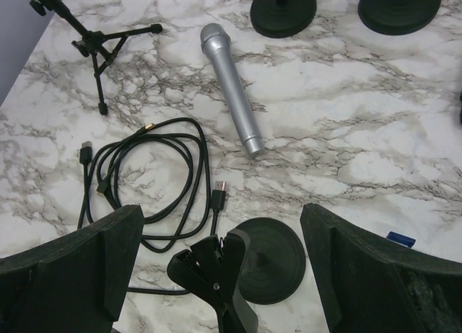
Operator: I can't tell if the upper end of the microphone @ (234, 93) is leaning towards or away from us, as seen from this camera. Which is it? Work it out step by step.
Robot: Ends: upper (208, 24); lower (258, 155)
Axis, lower to upper (right, down, forward): [-0.31, -0.90, 0.30]
Result: Away
